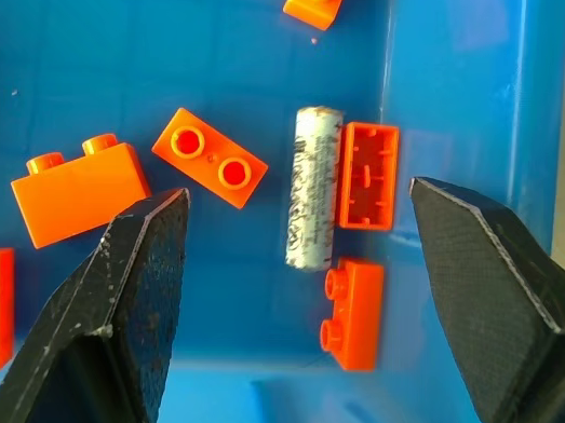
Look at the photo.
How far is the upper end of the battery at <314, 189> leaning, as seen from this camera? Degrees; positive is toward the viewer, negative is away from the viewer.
0
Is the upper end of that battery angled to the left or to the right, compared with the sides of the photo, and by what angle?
4° right.
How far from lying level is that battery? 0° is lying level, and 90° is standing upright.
1°.
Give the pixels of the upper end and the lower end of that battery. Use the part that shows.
<320, 107> and <308, 271>
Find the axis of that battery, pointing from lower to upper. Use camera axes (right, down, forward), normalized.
(0.08, -1.00, -0.05)
